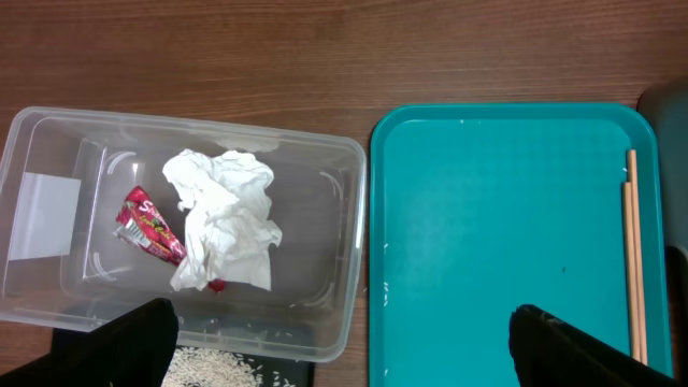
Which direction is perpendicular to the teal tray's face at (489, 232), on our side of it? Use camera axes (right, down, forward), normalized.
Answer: (-0.04, -0.10, -0.99)
